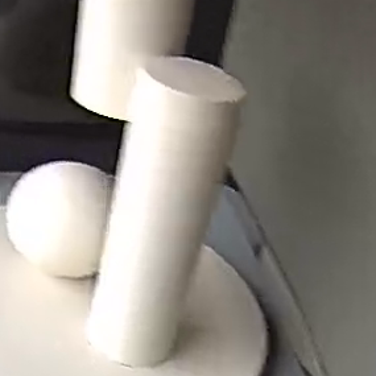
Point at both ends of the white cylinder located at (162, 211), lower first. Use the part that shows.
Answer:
(122, 363) and (198, 62)
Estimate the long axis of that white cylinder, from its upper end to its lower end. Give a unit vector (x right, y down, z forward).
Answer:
[-0.23, 0.81, 0.54]
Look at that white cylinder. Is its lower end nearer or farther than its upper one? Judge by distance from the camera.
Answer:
farther
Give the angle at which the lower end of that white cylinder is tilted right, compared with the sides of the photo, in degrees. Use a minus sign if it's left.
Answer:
-14
